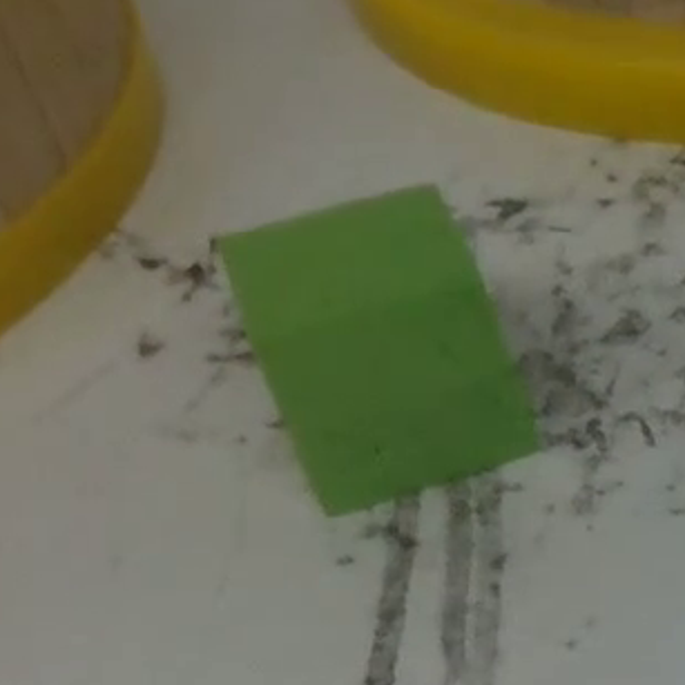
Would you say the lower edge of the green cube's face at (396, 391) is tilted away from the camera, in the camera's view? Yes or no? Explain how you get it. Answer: Normal (right, down, forward): x=0.10, y=0.46, z=-0.88
Result: yes
